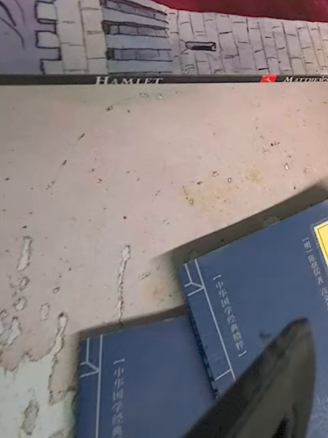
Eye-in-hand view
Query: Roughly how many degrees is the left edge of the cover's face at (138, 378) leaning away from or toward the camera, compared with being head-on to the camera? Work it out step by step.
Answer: Normal (right, down, forward): x=0.12, y=-0.28, z=-0.95
Result: 5 degrees toward
